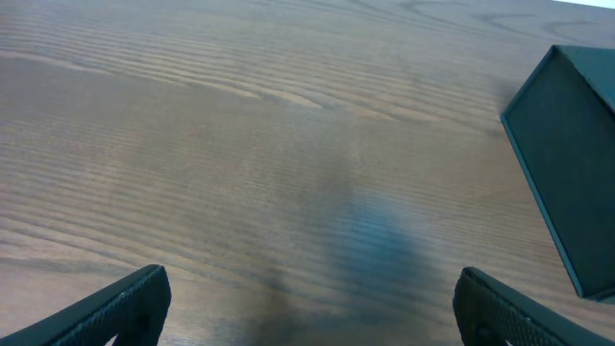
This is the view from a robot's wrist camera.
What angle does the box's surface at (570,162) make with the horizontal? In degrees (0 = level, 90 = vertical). 89°
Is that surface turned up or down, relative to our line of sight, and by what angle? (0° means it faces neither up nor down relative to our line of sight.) Up by 8°
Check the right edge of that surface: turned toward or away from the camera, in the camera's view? Toward the camera
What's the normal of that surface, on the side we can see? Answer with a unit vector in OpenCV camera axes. (-1.00, -0.08, 0.00)
